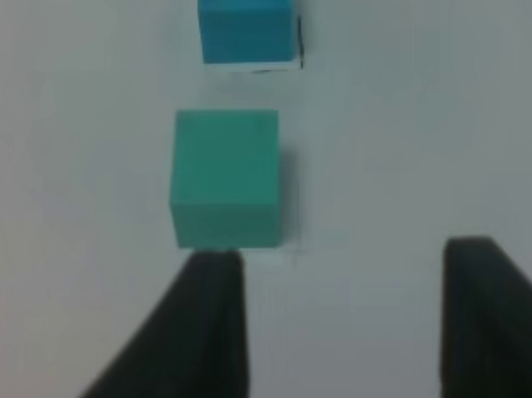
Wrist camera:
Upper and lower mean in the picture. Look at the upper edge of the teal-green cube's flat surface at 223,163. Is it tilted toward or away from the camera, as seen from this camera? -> away
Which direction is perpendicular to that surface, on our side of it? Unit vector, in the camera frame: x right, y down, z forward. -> (0.01, -0.44, -0.90)
